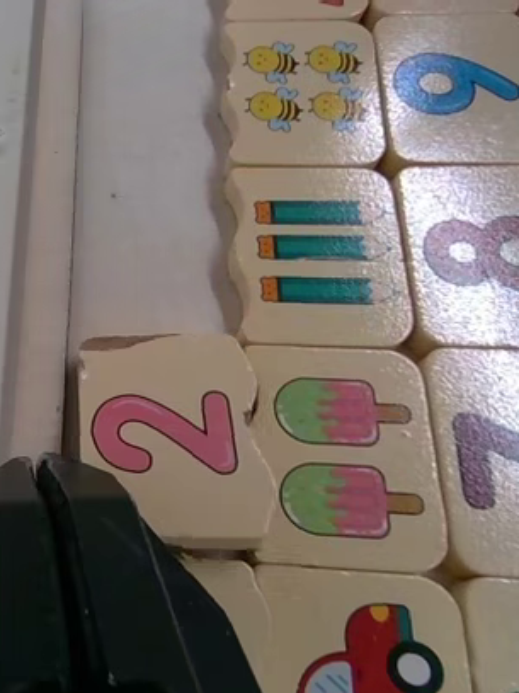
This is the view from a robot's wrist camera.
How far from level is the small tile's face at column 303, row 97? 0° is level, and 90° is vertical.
1 degree

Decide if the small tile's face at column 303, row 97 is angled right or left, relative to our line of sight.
Right

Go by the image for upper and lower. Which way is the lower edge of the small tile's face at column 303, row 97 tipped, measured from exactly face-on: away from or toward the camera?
Toward

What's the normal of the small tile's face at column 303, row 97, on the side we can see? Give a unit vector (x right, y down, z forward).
x=0.24, y=-0.44, z=-0.87

